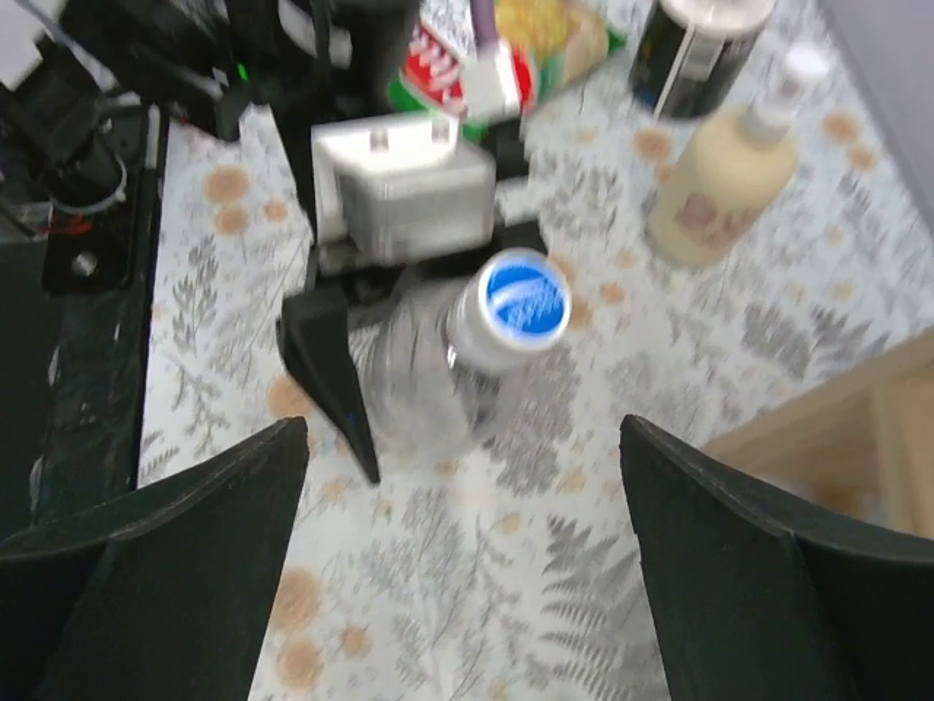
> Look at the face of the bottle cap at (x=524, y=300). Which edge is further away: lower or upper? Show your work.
Normal (right, down, forward): (0.19, -0.20, -0.96)
Result: The upper edge
